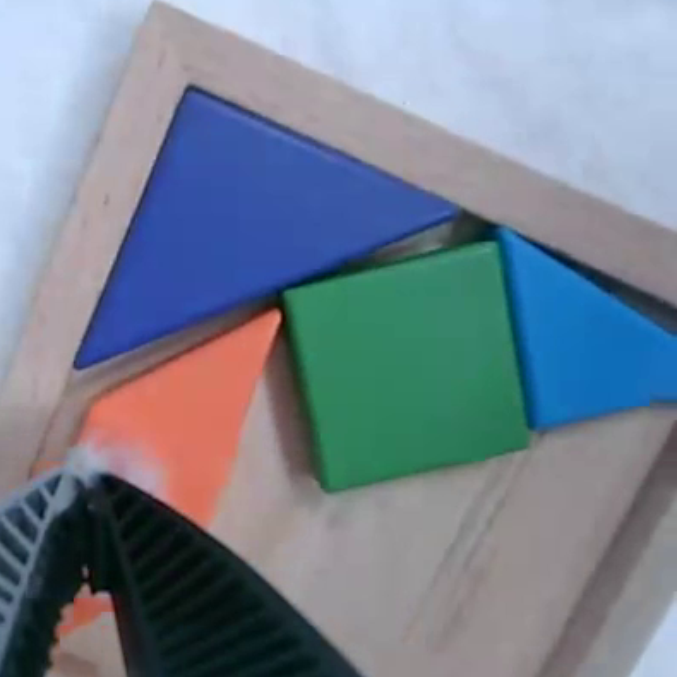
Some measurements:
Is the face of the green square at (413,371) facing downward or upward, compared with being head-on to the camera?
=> down
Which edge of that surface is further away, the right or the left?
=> right
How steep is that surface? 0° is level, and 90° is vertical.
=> 1°
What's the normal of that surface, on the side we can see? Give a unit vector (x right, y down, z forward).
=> (0.23, 0.14, -0.96)
